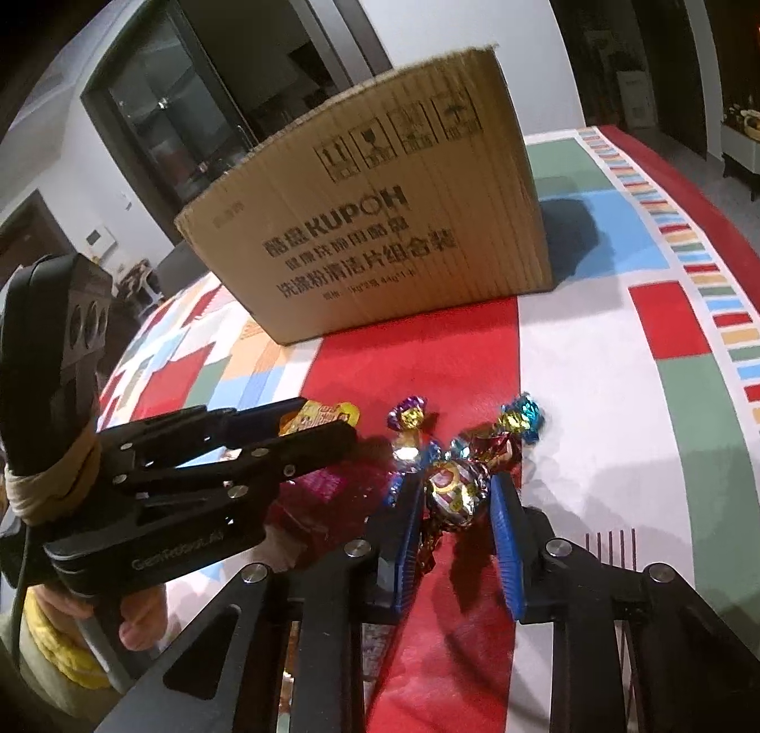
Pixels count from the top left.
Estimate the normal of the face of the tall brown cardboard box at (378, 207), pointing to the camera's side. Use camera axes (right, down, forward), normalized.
[-0.22, 0.80, -0.56]
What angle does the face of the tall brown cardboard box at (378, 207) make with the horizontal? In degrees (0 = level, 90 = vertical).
88°
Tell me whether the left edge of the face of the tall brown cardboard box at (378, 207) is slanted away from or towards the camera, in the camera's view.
away
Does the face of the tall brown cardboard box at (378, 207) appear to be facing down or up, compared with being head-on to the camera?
down
